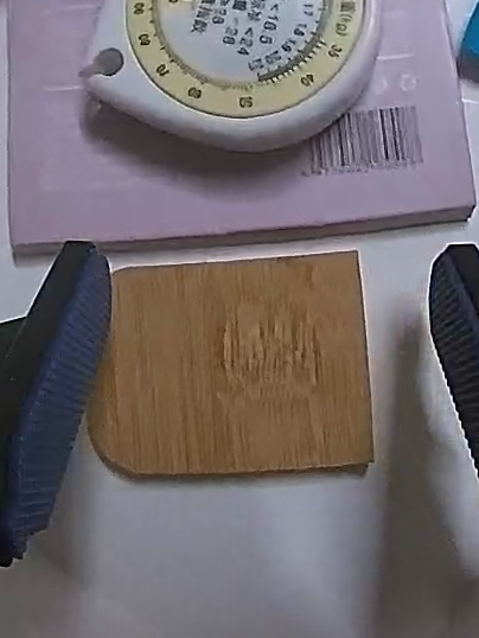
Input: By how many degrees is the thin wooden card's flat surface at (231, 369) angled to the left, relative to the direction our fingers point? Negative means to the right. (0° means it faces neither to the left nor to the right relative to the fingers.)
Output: 7
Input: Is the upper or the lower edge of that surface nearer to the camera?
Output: upper
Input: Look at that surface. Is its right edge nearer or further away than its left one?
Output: nearer
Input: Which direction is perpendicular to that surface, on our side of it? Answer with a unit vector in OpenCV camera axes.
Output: [-0.14, 0.07, -0.99]
